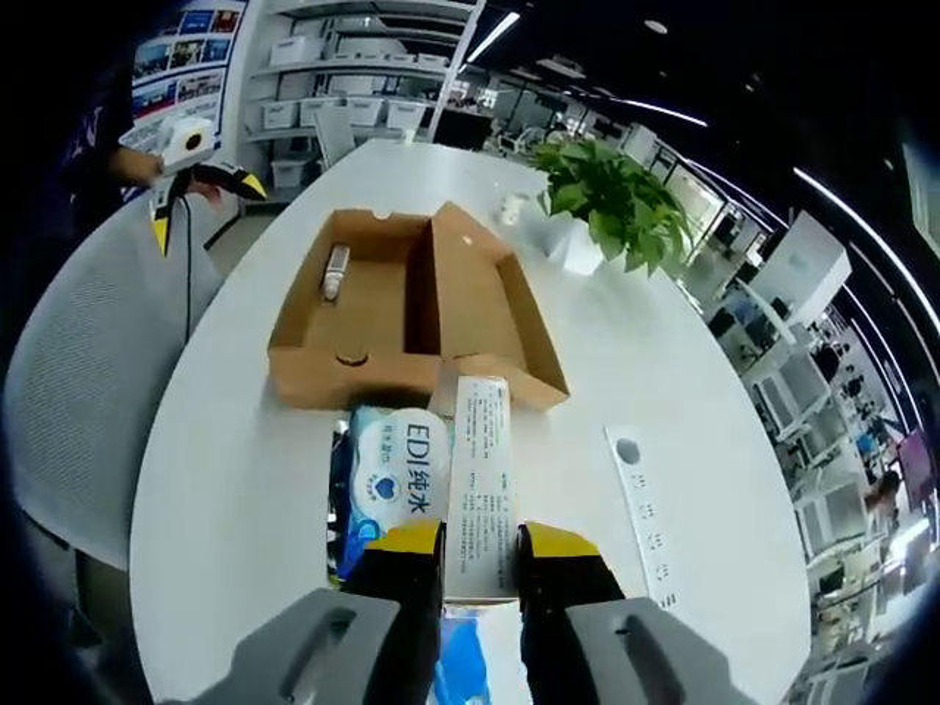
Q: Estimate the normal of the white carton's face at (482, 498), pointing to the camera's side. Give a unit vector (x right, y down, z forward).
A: (0.10, -0.79, -0.60)
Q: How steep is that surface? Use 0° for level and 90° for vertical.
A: 14°.
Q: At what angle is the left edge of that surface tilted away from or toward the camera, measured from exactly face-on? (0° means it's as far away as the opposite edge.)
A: 8° toward the camera.
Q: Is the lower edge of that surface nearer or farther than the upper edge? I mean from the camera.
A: Nearer.
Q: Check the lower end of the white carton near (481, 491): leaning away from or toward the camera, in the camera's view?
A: Toward the camera.
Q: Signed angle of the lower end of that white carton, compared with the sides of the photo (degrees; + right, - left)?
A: -2
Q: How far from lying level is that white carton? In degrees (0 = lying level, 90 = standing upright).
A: 9°.
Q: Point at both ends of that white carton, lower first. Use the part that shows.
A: (477, 603) and (485, 377)
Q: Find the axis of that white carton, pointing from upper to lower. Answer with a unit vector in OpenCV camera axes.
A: (-0.06, 0.60, -0.80)
